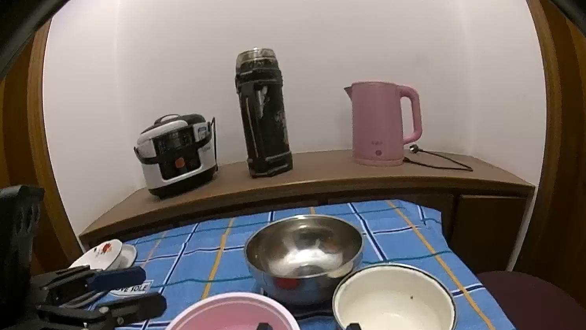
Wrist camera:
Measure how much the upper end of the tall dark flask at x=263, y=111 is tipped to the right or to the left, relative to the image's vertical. 8 degrees left
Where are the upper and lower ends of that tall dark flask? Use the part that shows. x=254, y=48 and x=273, y=175
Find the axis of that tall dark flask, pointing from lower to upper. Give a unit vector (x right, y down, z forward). x=-0.13, y=-0.97, z=-0.19
